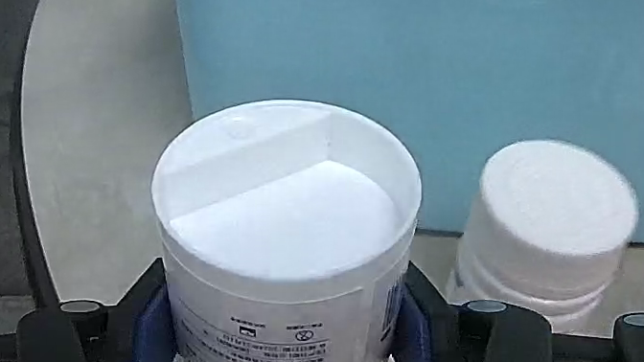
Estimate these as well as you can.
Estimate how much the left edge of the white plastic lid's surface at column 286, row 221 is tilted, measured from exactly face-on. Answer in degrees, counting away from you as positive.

-1

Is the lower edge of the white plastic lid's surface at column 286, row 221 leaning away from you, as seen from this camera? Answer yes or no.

no

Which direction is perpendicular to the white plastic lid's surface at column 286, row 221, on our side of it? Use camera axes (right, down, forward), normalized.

[0.05, -0.72, -0.70]

